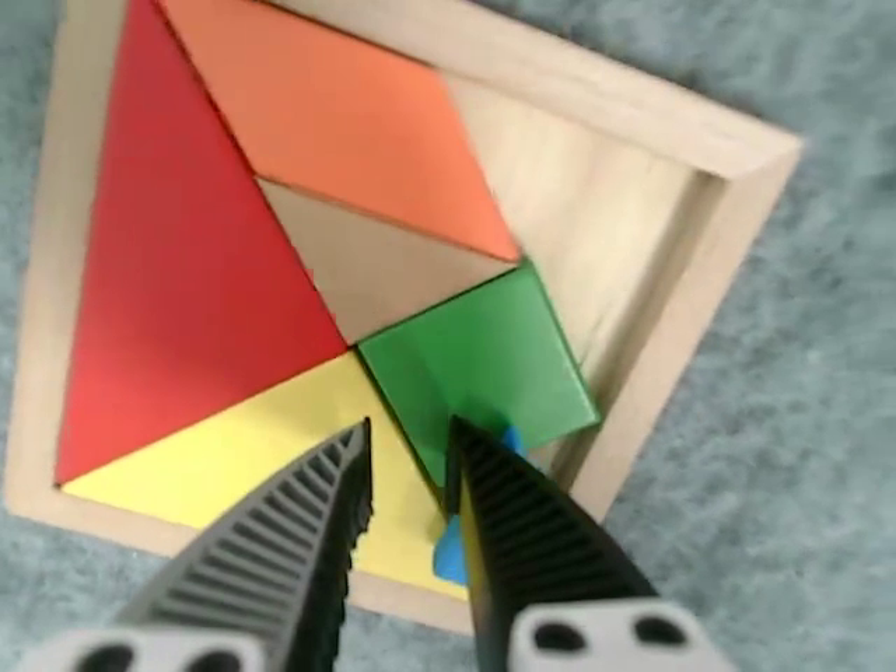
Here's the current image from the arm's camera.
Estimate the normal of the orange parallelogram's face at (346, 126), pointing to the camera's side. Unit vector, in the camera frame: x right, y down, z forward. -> [0.06, 0.45, -0.89]
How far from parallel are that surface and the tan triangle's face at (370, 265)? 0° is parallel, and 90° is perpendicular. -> 1 degree
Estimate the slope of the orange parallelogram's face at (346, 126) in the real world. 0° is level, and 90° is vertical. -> 3 degrees
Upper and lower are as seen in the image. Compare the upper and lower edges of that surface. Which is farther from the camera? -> The lower edge
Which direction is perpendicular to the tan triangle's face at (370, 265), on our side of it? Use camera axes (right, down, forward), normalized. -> [0.05, 0.45, -0.89]
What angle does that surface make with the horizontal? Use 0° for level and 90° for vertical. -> 3 degrees
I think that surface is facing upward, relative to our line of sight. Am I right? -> No
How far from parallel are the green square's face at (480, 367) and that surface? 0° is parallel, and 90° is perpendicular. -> 1 degree
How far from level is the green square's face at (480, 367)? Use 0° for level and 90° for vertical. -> 4 degrees
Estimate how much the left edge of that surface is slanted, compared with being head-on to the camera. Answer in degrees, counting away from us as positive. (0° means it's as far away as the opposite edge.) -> -5
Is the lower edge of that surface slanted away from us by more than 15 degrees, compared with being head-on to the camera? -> Yes
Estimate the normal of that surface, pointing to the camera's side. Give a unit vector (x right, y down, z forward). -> [0.04, 0.44, -0.90]
